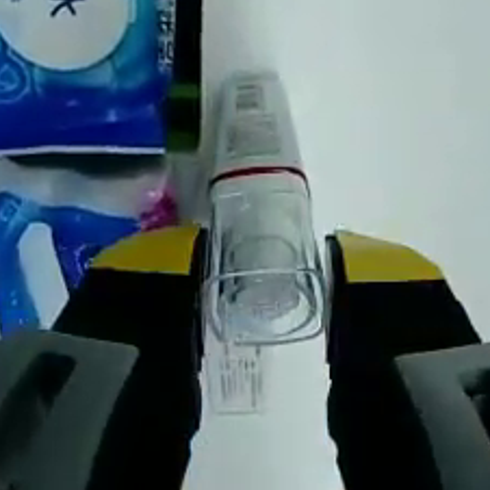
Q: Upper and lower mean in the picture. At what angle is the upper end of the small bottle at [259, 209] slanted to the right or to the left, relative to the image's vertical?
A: Left by 3°.
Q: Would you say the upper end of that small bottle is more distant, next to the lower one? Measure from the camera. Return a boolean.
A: True
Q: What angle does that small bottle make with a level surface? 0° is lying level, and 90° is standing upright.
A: 75°.
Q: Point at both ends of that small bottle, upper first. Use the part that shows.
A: [252, 73] and [268, 343]
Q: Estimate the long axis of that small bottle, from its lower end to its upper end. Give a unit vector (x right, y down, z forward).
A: (-0.01, -0.73, 0.69)
